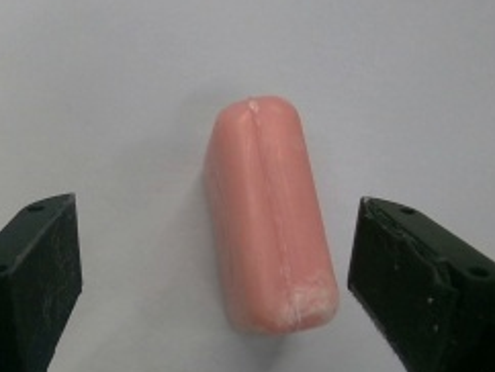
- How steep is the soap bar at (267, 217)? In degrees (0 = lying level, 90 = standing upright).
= 2 degrees.
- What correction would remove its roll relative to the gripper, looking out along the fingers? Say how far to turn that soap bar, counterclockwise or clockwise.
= Turn it 7 degrees clockwise.
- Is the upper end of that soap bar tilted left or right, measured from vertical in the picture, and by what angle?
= 8 degrees left.
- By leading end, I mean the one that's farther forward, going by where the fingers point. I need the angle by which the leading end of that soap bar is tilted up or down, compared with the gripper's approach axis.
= 62 degrees up.
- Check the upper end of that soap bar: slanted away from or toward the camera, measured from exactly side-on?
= Away from the camera.
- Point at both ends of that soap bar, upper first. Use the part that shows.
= (250, 99) and (284, 333)
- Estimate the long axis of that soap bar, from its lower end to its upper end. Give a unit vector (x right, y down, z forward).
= x=-0.14, y=-0.95, z=0.27
